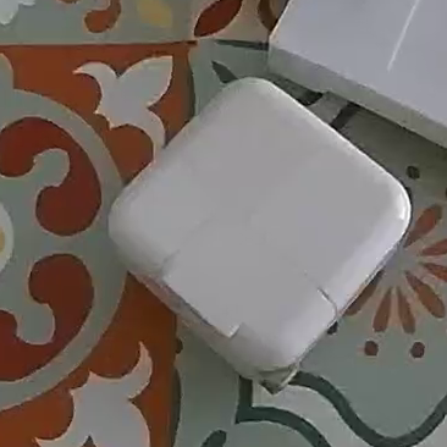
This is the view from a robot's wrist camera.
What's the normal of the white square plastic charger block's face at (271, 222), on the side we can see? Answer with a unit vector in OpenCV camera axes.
[0.00, -0.30, -0.95]
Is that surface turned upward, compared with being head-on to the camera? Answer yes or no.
Yes.
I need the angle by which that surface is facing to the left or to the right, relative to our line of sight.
To the right by 4 degrees.
